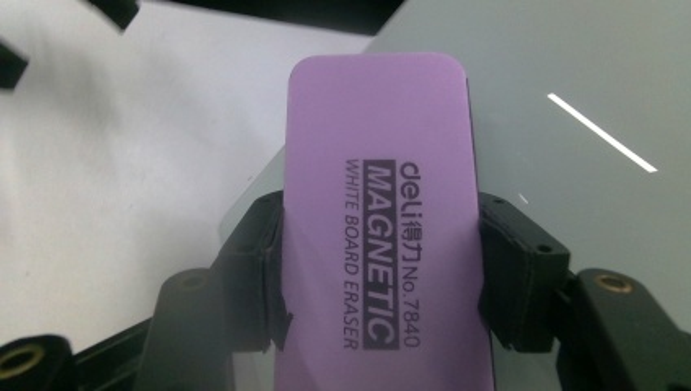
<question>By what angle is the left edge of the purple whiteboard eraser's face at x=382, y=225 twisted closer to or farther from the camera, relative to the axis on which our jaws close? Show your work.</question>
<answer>Normal (right, down, forward): (-0.07, -0.26, -0.96)
Line between the fingertips: (1.00, 0.01, 0.01)
Result: Farther by 5°.</answer>
